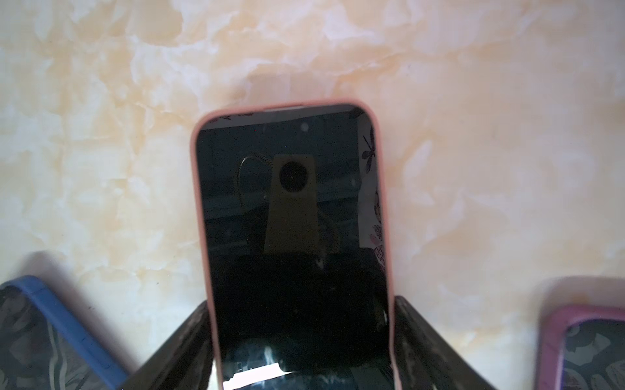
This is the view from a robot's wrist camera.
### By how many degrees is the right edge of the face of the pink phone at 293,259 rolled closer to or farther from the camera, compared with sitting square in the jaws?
Closer to the camera by 1°.

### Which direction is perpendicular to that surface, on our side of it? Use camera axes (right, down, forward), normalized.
[0.04, 0.02, -1.00]

